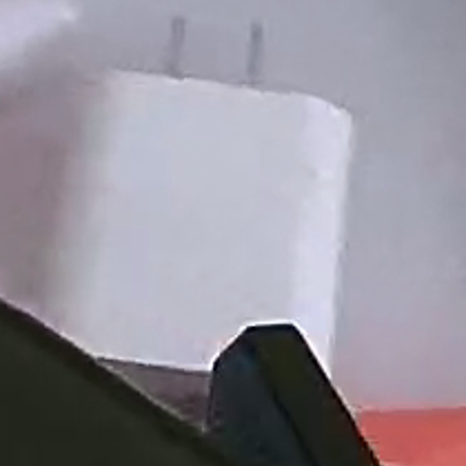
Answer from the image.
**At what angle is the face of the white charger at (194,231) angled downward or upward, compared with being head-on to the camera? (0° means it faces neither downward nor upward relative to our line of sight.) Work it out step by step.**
Normal (right, down, forward): [0.12, -0.31, -0.94]
Result: Up by 18°.

